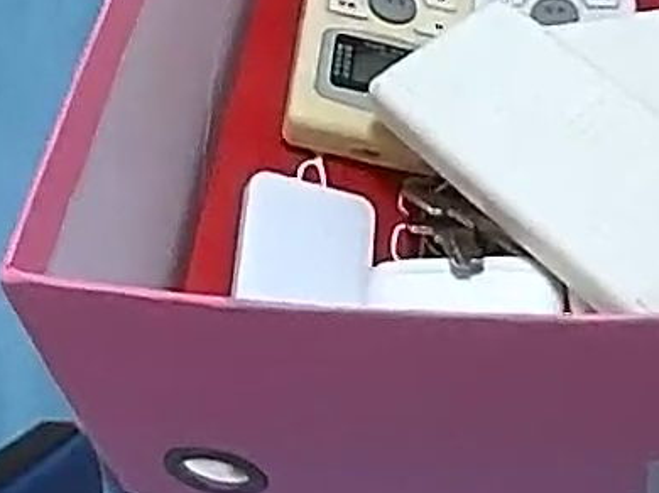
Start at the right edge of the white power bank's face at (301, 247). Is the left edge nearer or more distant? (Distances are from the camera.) nearer
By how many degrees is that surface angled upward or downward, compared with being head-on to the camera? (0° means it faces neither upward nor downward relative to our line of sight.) up by 36 deg
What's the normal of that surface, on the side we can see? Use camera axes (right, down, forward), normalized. (0.27, -0.56, -0.78)
